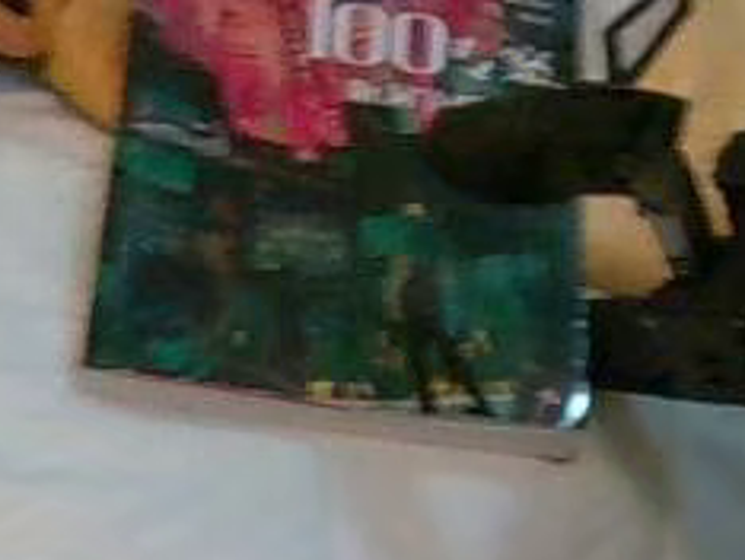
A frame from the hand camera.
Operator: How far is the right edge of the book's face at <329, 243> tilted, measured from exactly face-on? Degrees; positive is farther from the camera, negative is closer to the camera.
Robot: 9
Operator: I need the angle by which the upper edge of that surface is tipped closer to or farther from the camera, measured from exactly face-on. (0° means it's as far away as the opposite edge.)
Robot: Farther by 38 deg.
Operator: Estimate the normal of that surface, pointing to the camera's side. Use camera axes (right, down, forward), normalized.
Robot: [0.15, -0.59, -0.79]
